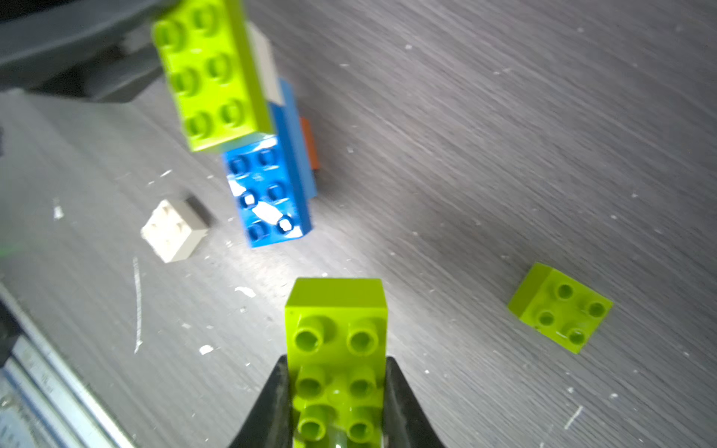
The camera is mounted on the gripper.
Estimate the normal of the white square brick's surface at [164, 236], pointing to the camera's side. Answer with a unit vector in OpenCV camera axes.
[-0.14, 0.01, -0.99]

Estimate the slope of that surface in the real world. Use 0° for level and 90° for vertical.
3 degrees

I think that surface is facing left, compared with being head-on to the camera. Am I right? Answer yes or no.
Yes

